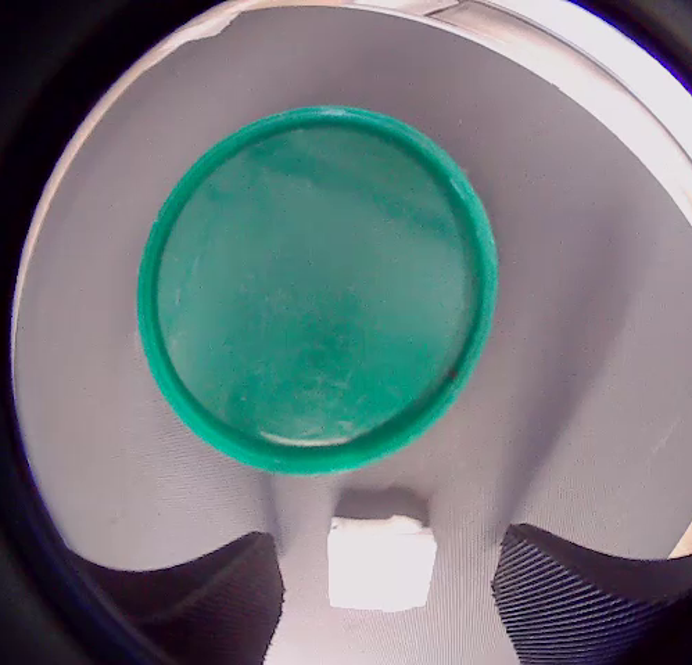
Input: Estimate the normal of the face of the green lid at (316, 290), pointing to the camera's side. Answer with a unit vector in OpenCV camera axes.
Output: [-0.06, -0.04, -1.00]
